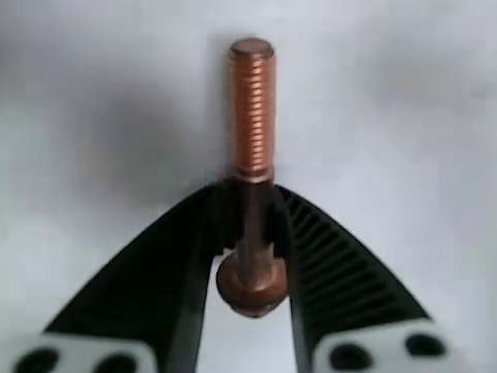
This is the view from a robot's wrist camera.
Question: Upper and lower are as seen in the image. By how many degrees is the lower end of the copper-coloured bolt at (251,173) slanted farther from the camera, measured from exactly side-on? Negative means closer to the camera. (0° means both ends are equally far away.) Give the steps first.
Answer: Ends: lower (254,316); upper (249,38)
Axis, upper to lower (right, down, forward): [0.02, 0.87, 0.50]
Result: 31

